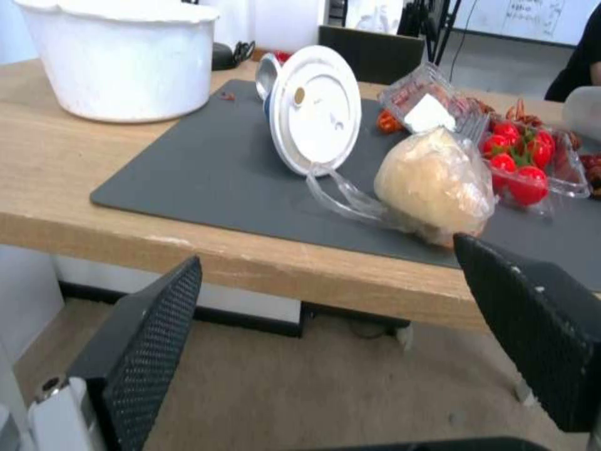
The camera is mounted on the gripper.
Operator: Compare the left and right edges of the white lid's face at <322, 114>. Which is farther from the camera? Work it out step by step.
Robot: Normal (right, down, forward): [0.32, 0.21, -0.92]
Result: Right.
